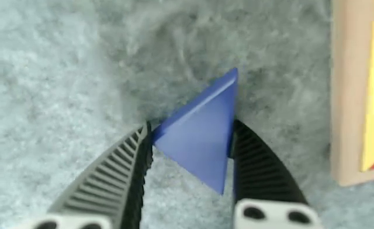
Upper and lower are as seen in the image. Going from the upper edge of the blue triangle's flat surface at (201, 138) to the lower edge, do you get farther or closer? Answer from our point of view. Farther
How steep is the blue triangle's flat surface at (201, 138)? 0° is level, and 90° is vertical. 4 degrees
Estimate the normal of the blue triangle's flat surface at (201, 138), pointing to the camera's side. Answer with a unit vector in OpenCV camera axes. [-0.02, 0.55, -0.83]
